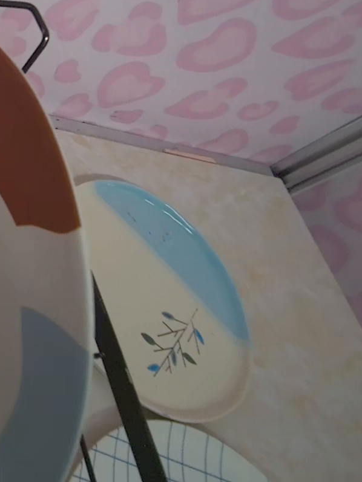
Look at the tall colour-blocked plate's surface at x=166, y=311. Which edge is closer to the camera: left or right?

left

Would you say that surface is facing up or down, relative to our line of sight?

up

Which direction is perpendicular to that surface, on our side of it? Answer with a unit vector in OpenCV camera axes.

(0.68, -0.39, -0.63)

